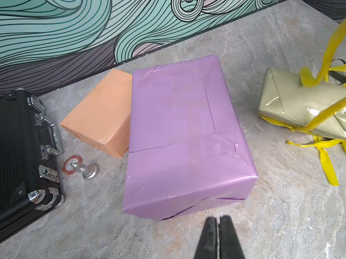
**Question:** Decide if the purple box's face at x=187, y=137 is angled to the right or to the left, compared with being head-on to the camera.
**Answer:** left

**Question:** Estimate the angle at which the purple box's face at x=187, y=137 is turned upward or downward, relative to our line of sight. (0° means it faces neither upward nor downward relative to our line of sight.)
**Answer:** up by 27°

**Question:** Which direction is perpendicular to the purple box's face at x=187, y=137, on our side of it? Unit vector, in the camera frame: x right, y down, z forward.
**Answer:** [-0.24, -0.49, -0.84]

